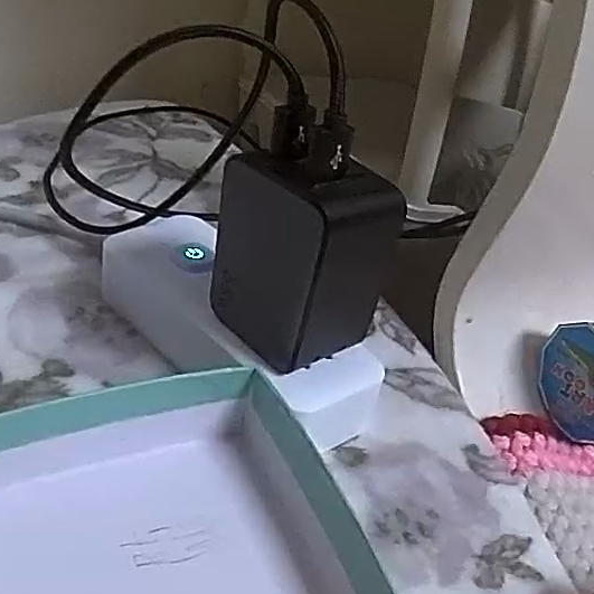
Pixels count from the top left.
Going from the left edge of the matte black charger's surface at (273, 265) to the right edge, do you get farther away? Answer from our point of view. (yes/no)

no

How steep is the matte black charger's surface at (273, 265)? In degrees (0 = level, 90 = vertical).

89 degrees

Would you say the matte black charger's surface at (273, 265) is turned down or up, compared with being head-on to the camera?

down

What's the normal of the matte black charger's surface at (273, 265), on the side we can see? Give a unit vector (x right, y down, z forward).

[-0.69, 0.30, -0.65]

